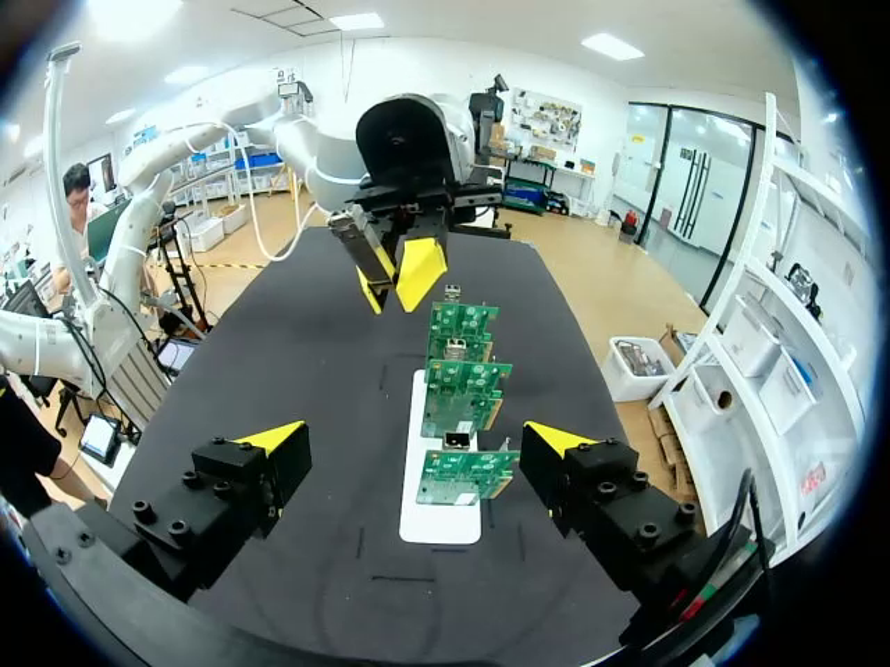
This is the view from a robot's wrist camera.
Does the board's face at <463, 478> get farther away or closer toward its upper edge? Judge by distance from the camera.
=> closer
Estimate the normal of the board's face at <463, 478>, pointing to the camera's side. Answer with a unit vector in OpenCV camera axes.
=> (0.02, 0.64, -0.77)
